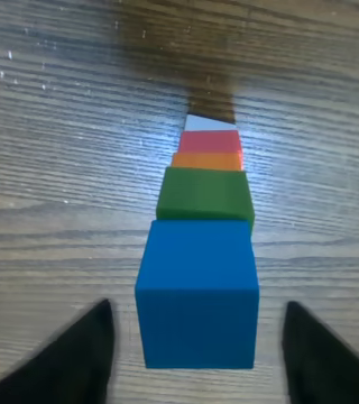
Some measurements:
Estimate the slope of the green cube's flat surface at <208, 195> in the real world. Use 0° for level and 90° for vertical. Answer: 86 degrees
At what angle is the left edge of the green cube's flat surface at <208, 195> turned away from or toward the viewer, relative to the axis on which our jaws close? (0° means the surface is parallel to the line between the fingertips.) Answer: 1 degree away
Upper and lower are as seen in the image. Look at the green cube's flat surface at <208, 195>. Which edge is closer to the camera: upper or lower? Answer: lower
